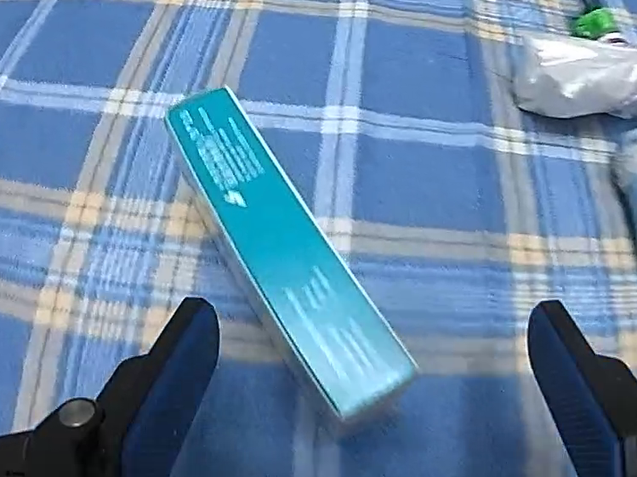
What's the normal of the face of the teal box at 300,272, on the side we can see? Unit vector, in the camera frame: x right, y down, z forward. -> [0.02, -0.46, -0.89]
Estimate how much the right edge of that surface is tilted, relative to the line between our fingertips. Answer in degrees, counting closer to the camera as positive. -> -6
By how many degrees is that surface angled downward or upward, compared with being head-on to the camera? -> Upward by 24°
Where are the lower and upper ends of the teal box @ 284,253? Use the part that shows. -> 383,406 and 194,94
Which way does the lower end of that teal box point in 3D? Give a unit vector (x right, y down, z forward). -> [0.50, 0.77, -0.39]
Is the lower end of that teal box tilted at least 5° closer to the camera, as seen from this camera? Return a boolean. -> True
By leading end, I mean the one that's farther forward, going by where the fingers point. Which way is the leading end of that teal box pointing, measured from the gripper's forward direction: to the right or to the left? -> To the left
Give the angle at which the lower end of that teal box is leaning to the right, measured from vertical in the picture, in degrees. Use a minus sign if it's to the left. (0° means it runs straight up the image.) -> 31
